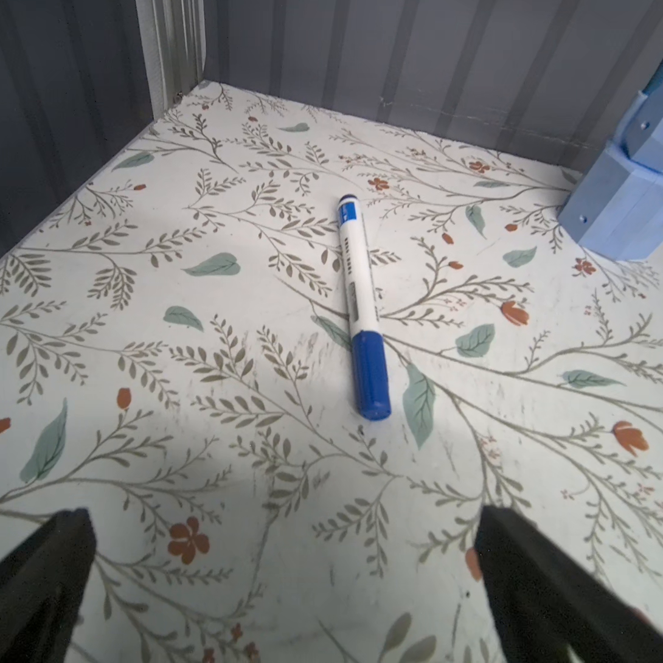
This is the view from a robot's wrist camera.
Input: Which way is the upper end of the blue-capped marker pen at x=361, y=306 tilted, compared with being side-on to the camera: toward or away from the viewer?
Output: away from the viewer
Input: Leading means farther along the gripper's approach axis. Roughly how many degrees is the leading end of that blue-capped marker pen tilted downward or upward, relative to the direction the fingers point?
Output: upward by 23°
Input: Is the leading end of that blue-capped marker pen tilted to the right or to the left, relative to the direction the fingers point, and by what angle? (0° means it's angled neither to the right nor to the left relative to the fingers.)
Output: to the right by 1°
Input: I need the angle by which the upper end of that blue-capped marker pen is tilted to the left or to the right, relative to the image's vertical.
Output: to the left by 8°
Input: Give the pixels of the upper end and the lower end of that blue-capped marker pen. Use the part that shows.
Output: x=346, y=194 and x=377, y=420
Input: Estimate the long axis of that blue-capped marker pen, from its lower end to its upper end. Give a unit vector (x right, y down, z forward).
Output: [-0.06, -0.81, 0.58]
